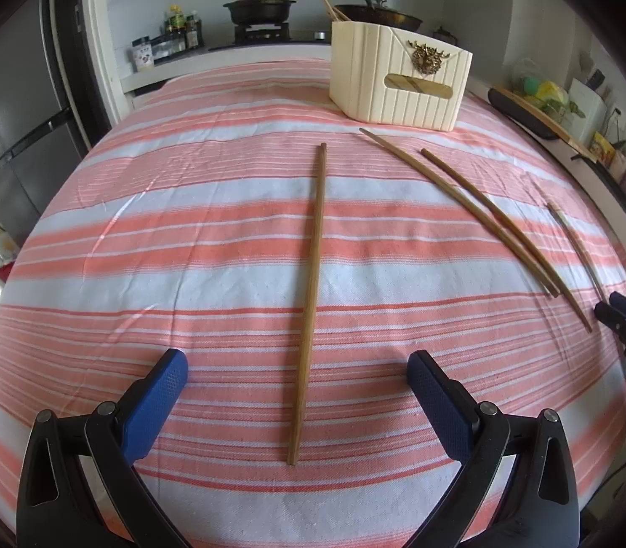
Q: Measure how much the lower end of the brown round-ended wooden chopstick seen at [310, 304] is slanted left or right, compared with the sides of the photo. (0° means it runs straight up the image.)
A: left by 6°
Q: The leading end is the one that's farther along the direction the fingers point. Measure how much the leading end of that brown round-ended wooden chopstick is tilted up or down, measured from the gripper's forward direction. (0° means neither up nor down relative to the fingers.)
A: up by 41°
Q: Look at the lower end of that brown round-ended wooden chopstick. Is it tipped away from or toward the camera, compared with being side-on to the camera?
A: toward
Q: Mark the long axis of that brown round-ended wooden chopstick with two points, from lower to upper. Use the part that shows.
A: [292, 465] and [323, 142]
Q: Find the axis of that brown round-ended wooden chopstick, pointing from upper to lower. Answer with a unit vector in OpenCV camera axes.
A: x=-0.08, y=0.81, z=-0.58
